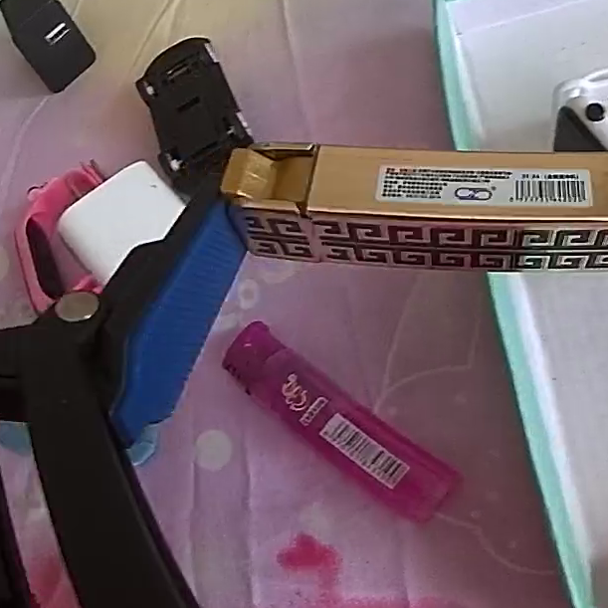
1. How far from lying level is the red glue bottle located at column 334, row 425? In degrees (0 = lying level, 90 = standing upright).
2 degrees
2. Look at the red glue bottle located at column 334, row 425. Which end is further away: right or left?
left
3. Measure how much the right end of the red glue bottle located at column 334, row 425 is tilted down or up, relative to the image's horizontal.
down by 39 degrees
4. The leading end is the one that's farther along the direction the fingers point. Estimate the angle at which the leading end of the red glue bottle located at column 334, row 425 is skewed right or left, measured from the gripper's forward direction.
left by 52 degrees
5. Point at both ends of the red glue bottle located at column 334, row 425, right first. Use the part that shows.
column 440, row 505 and column 235, row 336
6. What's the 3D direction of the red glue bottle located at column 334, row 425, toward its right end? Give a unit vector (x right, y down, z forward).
(0.66, 0.57, -0.49)
